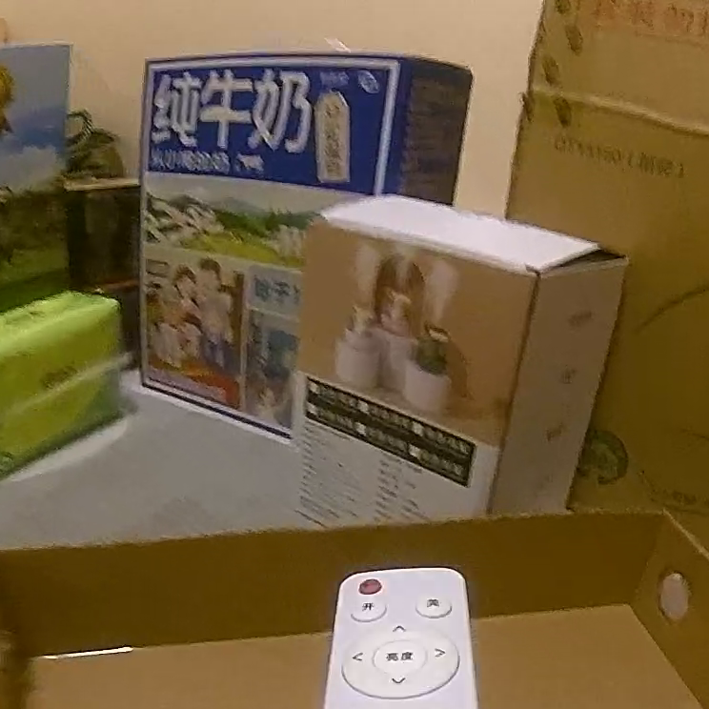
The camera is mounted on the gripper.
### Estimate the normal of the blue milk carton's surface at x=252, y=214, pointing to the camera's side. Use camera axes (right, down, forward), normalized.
[-0.54, 0.23, -0.81]

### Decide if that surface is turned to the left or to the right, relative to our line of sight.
to the left

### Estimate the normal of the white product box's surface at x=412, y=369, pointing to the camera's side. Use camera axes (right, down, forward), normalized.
[-0.61, 0.21, -0.77]

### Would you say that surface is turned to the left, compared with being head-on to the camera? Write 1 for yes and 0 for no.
1

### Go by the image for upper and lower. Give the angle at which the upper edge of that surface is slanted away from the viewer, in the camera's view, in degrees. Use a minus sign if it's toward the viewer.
-15

